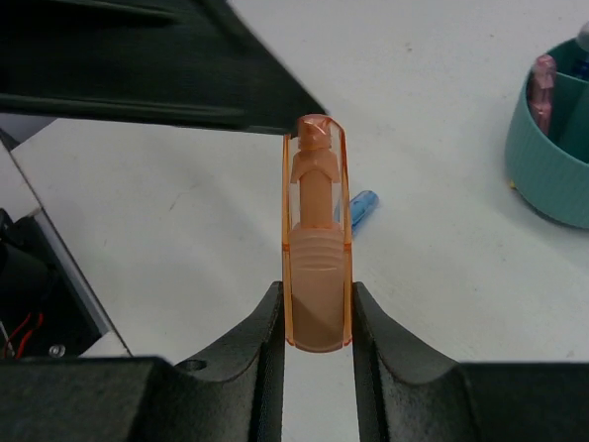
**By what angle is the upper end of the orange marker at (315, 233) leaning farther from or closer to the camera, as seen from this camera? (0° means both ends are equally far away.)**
14° closer

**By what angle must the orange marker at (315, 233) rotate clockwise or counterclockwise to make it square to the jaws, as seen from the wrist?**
Turn it 1° CW

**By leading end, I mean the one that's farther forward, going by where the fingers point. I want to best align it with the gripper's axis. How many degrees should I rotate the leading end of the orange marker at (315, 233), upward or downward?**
Turn it 53° down

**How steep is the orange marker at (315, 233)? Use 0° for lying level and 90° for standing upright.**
40°

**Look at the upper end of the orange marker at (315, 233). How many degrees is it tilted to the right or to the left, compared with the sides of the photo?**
1° left

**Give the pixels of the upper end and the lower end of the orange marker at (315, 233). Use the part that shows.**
(312, 115) and (318, 351)

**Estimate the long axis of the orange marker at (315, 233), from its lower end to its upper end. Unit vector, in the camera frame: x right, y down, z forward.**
[-0.03, -0.98, -0.19]

